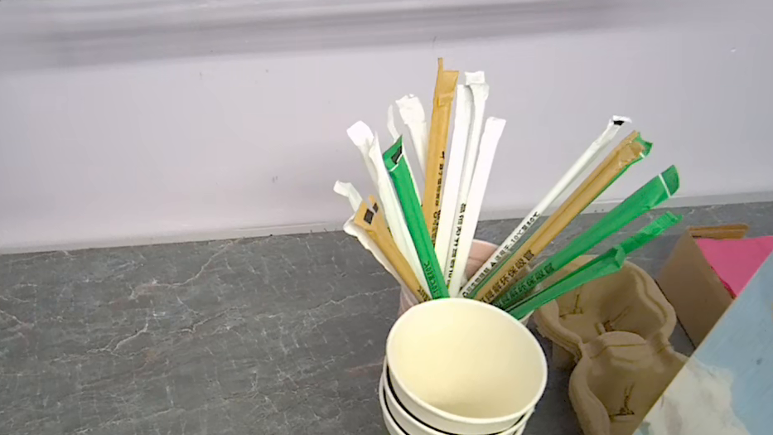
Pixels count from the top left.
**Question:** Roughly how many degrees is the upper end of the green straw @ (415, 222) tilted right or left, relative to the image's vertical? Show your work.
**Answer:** Ends: upper (389, 142); lower (440, 299)
Result: left by 18°

